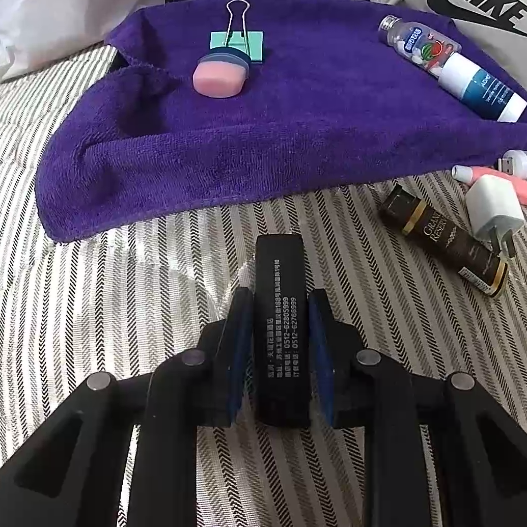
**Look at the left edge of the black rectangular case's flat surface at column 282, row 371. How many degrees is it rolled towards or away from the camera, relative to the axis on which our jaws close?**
Towards the camera by 3 deg

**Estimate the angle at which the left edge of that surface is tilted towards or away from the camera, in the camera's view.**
Towards the camera by 4 deg

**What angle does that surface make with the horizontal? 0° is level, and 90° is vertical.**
7 deg

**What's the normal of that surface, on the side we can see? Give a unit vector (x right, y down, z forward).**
x=0.01, y=-0.31, z=-0.95

